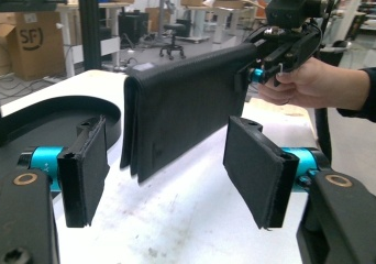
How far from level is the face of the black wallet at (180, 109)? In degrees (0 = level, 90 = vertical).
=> 86°
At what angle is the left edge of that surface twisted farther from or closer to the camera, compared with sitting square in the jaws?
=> closer by 44°
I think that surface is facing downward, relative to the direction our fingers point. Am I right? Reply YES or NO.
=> YES
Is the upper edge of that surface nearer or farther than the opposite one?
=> nearer
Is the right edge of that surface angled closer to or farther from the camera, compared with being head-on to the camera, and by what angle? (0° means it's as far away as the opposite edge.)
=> farther by 54°
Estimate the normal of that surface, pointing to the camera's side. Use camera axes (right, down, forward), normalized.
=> (0.80, 0.33, -0.51)
